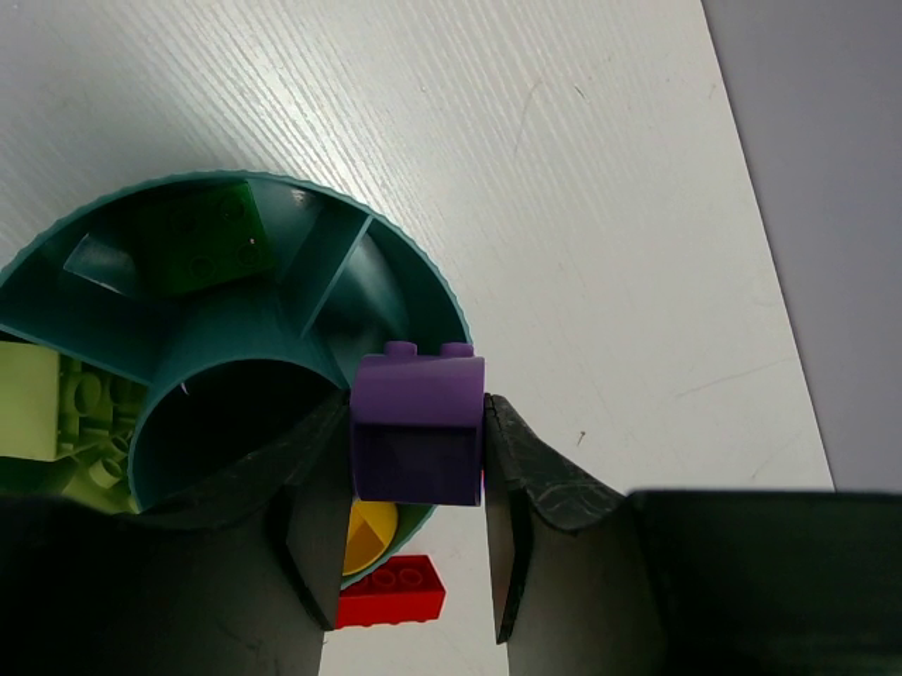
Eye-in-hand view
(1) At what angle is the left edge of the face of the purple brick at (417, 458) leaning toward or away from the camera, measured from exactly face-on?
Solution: away from the camera by 7°
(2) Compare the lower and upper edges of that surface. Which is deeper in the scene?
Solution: the lower edge
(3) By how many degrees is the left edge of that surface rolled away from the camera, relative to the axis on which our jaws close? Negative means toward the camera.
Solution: 4
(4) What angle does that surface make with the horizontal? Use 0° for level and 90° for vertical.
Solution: 25°
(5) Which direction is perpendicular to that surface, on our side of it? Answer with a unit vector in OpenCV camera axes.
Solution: x=-0.05, y=0.24, z=-0.97
